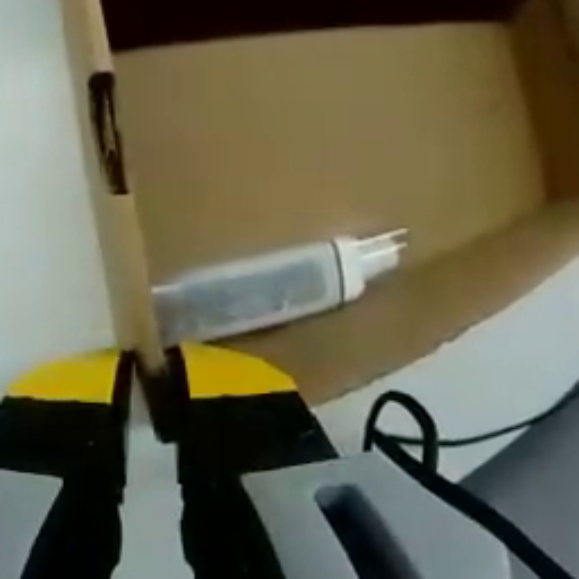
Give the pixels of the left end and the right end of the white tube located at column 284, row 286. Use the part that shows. column 156, row 322 and column 408, row 241
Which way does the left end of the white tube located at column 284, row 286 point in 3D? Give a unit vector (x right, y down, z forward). x=-0.86, y=0.27, z=-0.44
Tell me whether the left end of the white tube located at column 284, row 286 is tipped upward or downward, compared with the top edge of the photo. down
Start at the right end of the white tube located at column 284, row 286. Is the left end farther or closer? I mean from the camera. closer
